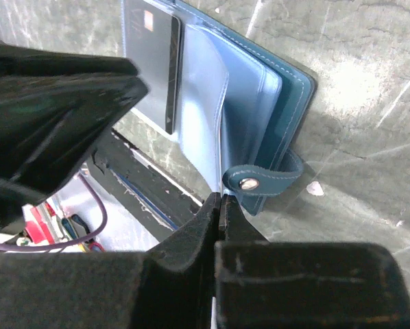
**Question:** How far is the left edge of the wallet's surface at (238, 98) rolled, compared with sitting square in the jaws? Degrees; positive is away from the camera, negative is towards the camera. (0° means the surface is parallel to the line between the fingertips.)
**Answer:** 46

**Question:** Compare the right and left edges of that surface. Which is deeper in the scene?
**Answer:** the left edge

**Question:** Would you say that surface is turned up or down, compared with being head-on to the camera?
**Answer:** down

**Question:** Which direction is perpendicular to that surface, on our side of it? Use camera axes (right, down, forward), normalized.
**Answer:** [-0.78, 0.29, -0.55]

